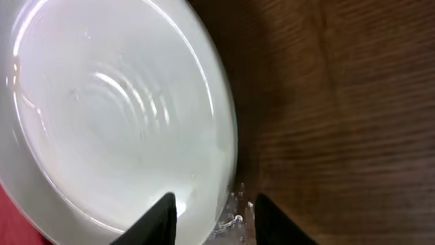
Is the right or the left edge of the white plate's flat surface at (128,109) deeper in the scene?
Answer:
the left edge
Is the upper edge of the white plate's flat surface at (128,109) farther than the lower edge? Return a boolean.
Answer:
false
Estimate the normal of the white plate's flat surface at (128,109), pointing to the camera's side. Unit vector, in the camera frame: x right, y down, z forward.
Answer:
(-0.32, 0.20, -0.93)
